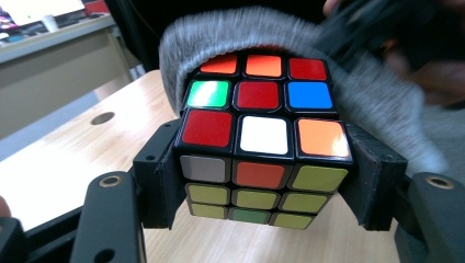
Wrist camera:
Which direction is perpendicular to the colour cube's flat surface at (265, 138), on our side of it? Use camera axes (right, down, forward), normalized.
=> x=-0.02, y=-0.57, z=-0.82
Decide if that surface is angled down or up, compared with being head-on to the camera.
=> Up
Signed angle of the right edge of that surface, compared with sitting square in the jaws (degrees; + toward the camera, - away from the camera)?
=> 2
